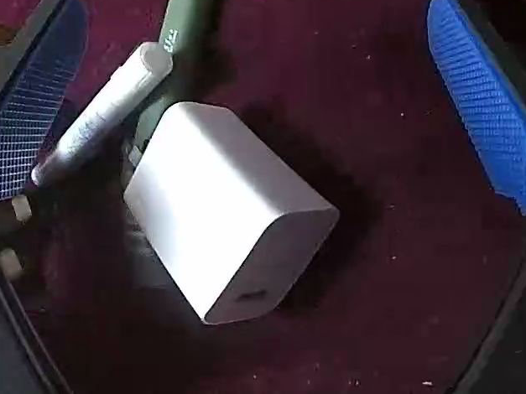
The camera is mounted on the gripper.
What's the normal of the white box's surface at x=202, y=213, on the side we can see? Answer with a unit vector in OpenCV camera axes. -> x=-0.71, y=0.03, z=-0.70
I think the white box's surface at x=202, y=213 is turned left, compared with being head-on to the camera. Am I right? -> Yes.
